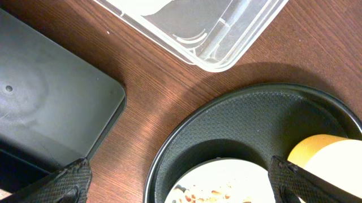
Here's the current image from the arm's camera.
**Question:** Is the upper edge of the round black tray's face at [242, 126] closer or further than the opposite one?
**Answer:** closer

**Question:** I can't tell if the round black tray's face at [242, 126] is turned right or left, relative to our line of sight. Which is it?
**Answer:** right

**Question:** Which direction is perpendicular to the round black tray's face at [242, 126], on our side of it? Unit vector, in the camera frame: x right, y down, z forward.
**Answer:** [0.09, 0.22, -0.97]

